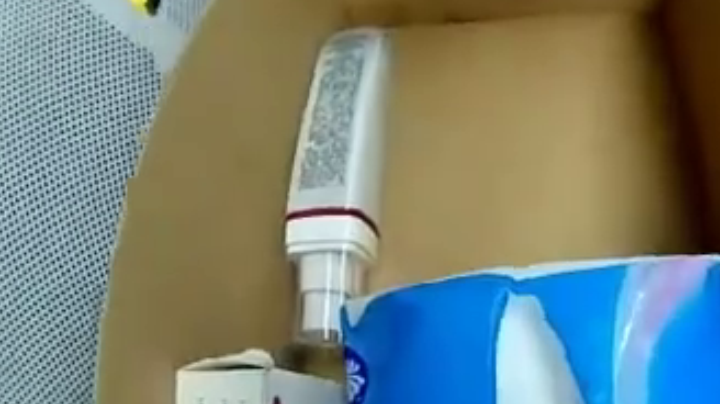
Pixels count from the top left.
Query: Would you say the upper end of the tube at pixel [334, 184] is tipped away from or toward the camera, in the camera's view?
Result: Away
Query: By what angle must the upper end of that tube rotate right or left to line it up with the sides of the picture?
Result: Turn it left by 6 deg
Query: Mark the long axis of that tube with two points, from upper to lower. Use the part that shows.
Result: [360, 26] and [327, 344]
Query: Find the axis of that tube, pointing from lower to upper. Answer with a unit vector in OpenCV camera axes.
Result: [0.06, -0.93, 0.36]
